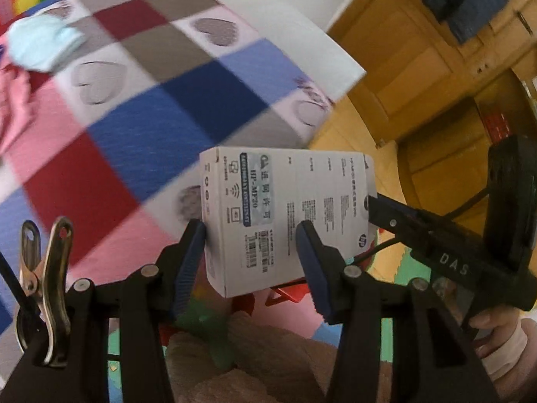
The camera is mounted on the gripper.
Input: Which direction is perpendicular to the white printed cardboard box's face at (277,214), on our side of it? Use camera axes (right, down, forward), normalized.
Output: x=0.52, y=-0.03, z=-0.85
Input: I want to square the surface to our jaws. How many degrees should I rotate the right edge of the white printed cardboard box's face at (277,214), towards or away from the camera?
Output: turn it 26° towards the camera
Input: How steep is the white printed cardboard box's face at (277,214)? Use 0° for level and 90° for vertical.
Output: 14°
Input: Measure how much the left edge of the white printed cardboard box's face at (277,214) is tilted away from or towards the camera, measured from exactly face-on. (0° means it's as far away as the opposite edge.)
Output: 34° towards the camera
